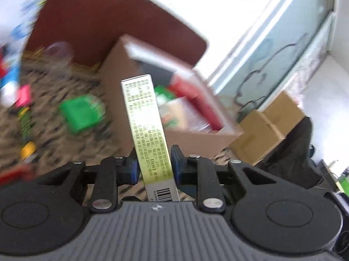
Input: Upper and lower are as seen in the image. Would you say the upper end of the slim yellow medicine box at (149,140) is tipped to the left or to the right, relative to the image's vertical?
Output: Left
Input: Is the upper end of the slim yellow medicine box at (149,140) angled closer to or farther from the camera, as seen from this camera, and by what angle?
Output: Closer by 4 deg
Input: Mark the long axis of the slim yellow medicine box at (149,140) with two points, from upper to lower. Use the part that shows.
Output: (134,76) and (165,204)
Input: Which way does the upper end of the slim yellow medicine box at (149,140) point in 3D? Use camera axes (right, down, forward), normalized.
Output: x=-0.24, y=-0.97, z=-0.04
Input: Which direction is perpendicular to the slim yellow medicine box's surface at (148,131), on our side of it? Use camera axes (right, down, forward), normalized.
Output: x=0.09, y=0.02, z=-1.00
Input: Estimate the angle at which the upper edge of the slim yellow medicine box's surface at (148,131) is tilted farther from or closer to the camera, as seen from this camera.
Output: Closer by 2 deg
